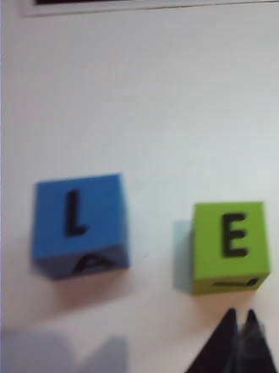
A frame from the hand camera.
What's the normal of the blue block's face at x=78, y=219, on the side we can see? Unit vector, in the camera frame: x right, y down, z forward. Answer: [-0.08, -0.44, -0.90]
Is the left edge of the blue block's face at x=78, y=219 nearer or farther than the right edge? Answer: farther
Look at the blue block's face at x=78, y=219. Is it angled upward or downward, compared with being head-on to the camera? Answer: upward
